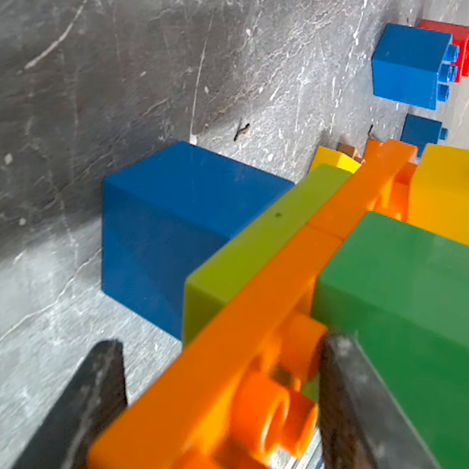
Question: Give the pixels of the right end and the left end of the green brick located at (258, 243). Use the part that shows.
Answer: (341, 164) and (171, 325)

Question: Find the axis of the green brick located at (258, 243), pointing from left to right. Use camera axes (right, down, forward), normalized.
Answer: x=0.59, y=-0.46, z=0.66

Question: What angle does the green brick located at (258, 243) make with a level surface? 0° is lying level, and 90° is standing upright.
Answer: 4 deg

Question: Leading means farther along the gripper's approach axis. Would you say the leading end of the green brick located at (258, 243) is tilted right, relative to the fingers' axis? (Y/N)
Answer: Y

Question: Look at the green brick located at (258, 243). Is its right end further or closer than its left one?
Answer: Further

